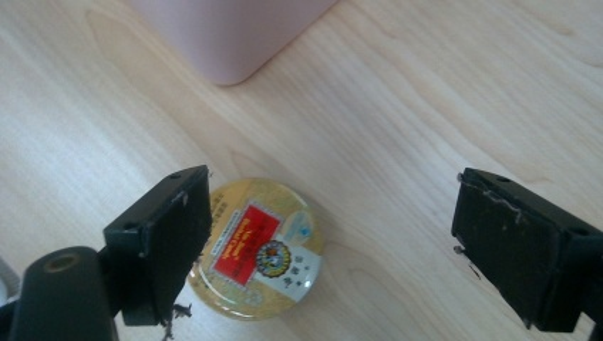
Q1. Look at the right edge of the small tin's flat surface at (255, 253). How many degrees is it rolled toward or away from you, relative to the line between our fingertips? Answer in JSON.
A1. {"direction": "away", "degrees": 4}

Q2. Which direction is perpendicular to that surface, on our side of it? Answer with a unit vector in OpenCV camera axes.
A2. [0.07, -0.18, -0.98]

